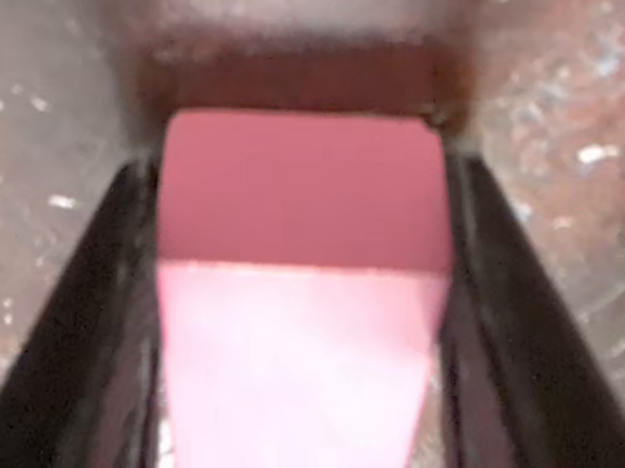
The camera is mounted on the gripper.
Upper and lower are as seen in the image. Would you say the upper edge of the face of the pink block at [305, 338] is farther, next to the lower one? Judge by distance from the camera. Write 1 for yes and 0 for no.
0
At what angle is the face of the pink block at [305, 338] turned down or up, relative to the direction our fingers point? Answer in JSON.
{"direction": "down", "degrees": 2}
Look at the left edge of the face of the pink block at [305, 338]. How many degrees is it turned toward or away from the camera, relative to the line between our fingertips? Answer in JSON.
{"direction": "none", "degrees": 0}
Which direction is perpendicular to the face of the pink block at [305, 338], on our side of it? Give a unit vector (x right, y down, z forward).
x=0.00, y=0.85, z=-0.52
